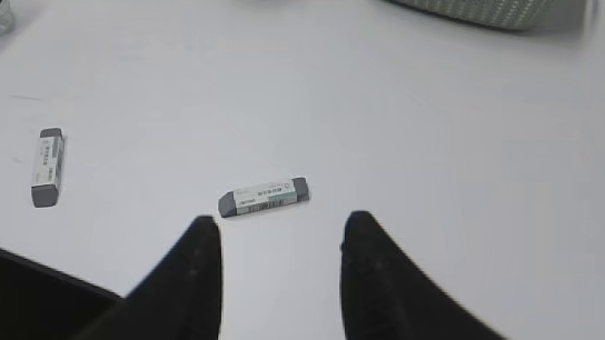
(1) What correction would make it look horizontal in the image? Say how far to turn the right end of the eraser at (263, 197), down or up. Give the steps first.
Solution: Ends: right (308, 188); left (218, 207)
Result: Turn it 12° down.
